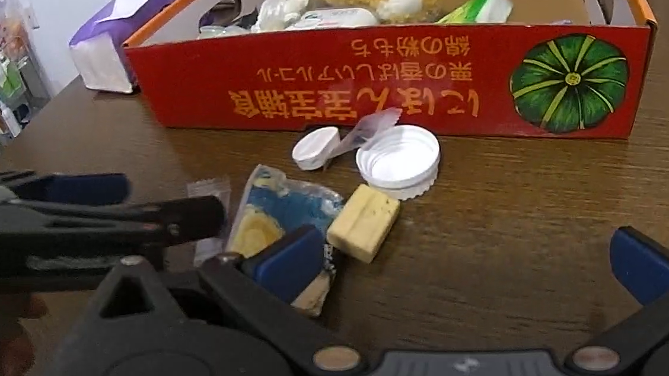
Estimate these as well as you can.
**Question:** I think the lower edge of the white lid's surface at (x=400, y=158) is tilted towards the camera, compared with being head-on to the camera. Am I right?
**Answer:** yes

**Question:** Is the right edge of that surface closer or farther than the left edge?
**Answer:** closer

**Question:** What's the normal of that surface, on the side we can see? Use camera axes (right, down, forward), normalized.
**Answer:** x=-0.31, y=-0.63, z=-0.71

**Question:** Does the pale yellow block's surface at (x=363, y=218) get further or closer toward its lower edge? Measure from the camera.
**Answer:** closer

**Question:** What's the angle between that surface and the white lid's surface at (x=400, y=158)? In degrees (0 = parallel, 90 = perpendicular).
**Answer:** 19 degrees

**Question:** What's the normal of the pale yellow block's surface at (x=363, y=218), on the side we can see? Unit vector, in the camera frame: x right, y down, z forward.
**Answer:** x=0.01, y=-0.62, z=-0.78

